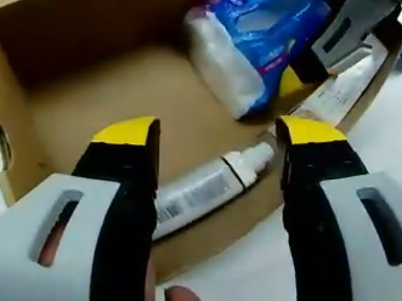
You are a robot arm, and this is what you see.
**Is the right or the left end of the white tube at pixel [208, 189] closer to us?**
the left end

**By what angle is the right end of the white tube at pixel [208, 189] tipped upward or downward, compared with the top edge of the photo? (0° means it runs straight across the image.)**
30° upward

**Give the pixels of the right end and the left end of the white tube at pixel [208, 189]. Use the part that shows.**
[271, 147] and [141, 222]

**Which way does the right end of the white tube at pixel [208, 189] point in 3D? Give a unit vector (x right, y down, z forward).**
x=0.83, y=-0.47, z=0.30

